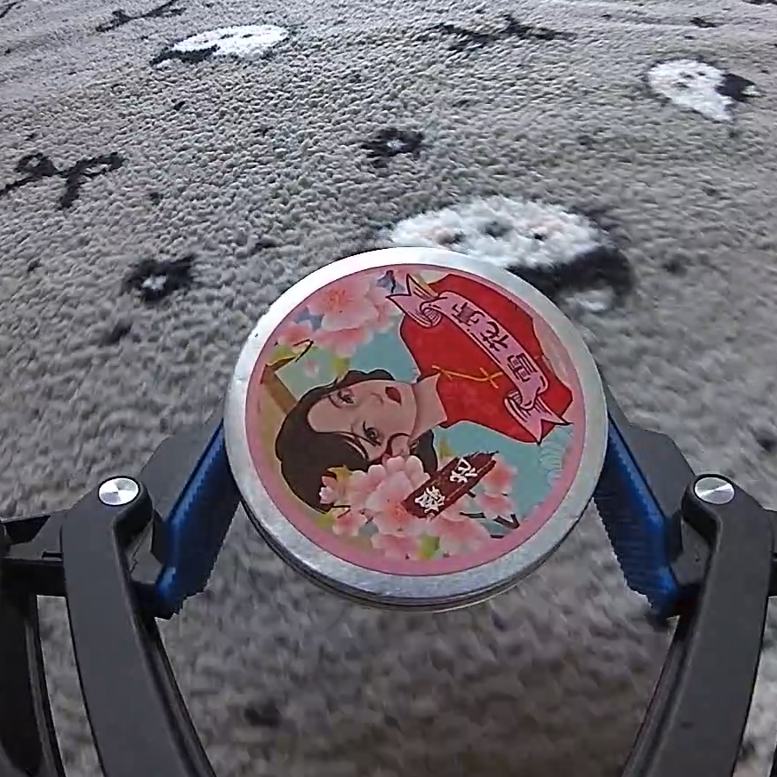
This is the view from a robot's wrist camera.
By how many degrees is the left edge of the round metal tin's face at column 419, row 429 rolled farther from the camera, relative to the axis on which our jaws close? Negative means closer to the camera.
-1
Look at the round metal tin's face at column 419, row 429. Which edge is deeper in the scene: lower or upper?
Upper.
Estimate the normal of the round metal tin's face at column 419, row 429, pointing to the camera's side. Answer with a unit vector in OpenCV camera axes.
[-0.02, -0.38, -0.93]
